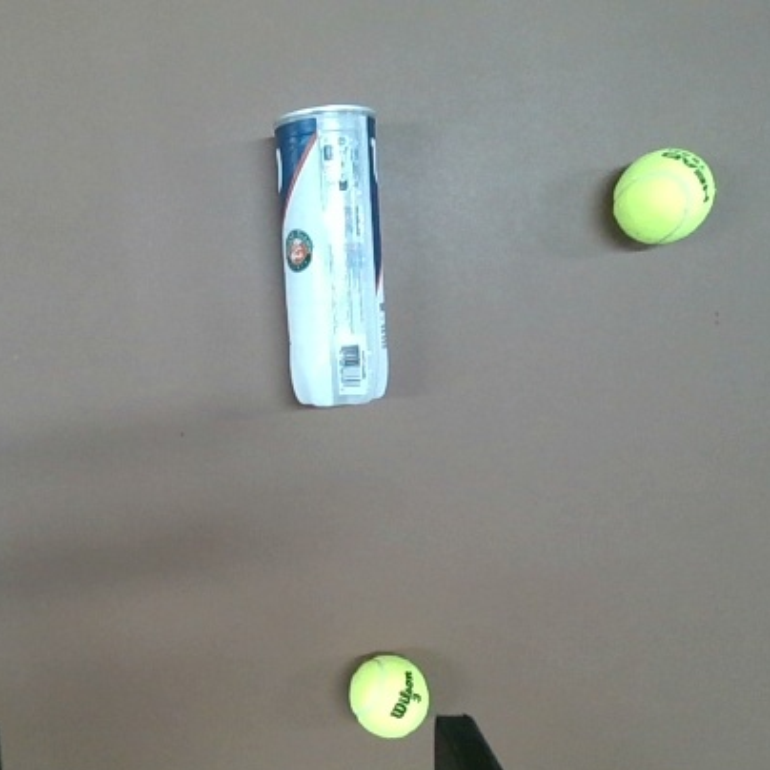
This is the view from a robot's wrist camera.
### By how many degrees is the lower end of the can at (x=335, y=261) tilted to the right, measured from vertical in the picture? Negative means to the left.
3

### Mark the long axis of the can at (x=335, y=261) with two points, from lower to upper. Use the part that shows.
(x=342, y=404) and (x=327, y=105)

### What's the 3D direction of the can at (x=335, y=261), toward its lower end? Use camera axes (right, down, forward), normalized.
[0.04, 0.99, 0.13]

